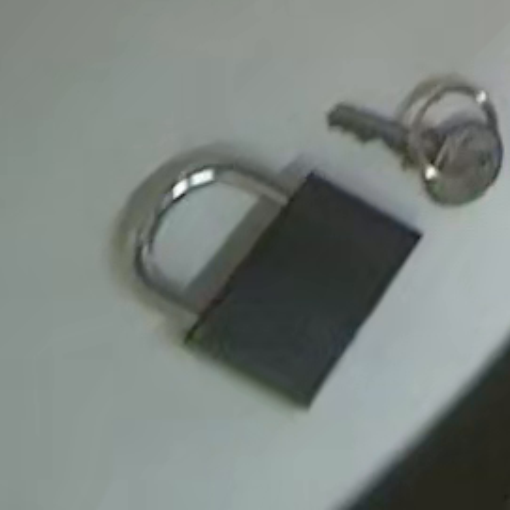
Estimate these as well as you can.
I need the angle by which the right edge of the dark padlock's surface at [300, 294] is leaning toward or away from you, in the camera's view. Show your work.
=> Normal (right, down, forward): x=0.04, y=-0.20, z=-0.98
Result: 3 degrees away.
